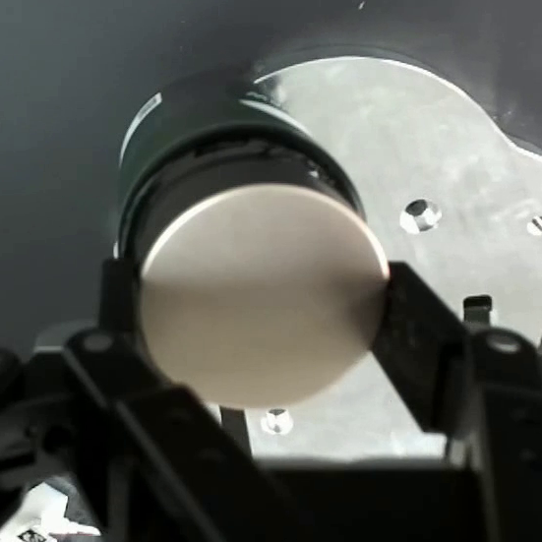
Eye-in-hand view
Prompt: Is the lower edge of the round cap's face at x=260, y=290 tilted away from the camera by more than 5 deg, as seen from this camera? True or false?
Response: True.

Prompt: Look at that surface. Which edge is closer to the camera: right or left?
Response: Left.

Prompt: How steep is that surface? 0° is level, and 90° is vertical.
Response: 11 deg.

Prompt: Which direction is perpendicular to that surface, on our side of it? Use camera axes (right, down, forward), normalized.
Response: (0.19, 0.40, -0.90)

